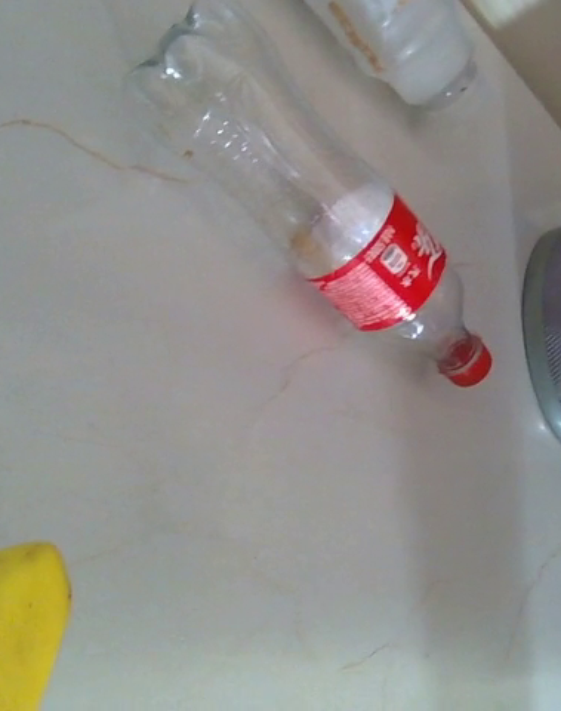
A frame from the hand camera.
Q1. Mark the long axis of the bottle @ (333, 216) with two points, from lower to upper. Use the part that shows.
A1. (485, 375) and (161, 38)

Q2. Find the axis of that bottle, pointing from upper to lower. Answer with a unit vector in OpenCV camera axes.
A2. [0.70, 0.56, 0.44]

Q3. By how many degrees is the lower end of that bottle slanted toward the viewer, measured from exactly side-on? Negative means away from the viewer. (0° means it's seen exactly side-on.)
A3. -25

